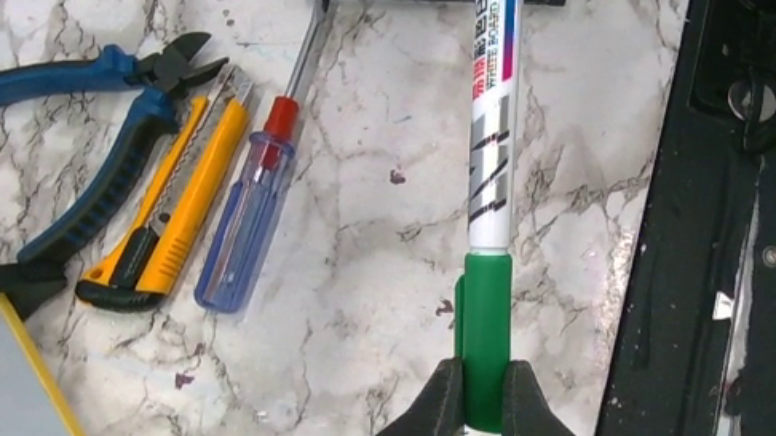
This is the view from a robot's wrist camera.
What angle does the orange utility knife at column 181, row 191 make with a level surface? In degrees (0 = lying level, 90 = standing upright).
2°
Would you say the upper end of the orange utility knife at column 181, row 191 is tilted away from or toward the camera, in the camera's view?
away
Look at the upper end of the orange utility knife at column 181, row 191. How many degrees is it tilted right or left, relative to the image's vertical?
right by 26°
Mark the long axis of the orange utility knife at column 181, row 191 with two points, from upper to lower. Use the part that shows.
column 241, row 70 and column 120, row 316
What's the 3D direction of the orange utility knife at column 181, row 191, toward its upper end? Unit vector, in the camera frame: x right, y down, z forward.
x=0.34, y=-0.88, z=0.34
